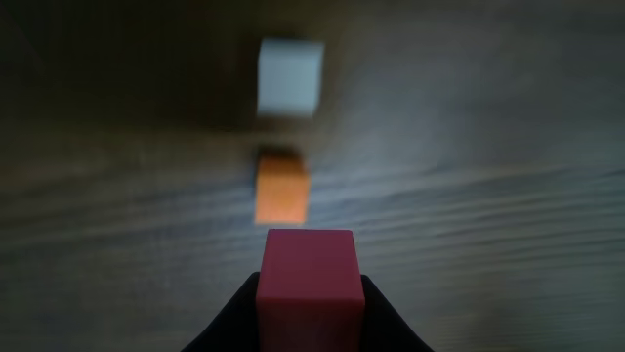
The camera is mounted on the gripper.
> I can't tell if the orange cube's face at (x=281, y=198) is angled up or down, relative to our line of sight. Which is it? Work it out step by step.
Normal (right, down, forward): [0.11, 0.23, -0.97]
Result: down
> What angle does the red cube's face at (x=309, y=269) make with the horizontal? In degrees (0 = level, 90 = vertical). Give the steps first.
Normal (right, down, forward): [0.04, -0.85, -0.53]
Up: [0.13, 0.35, -0.93]
Result: 79°
